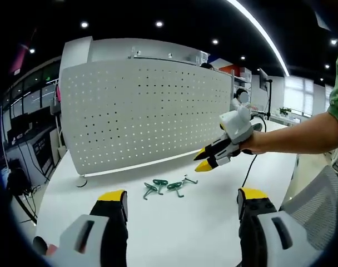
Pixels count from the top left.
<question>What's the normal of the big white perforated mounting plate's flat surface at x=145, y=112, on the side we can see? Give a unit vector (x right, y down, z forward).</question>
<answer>(0.43, 0.28, -0.86)</answer>
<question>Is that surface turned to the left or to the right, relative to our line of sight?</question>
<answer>right</answer>
